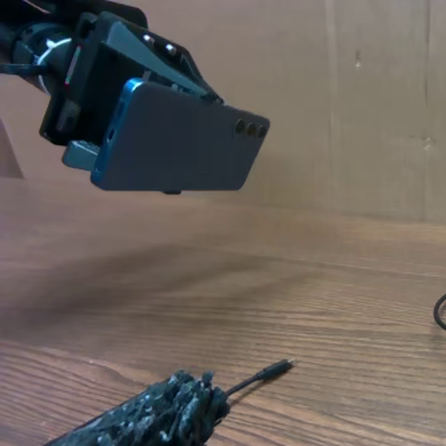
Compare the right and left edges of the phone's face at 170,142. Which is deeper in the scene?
The right edge.
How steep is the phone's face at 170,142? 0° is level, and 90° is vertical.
69 deg.
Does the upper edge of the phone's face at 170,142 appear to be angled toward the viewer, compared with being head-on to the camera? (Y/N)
Y
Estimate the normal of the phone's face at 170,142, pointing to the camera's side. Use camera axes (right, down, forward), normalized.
(0.71, 0.47, -0.52)
